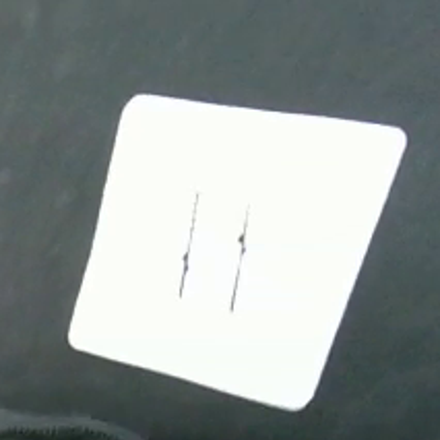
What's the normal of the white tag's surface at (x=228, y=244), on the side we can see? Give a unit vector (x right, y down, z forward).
(-0.21, -0.09, -0.97)
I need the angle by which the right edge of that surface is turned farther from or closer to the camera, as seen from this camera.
12 deg closer.
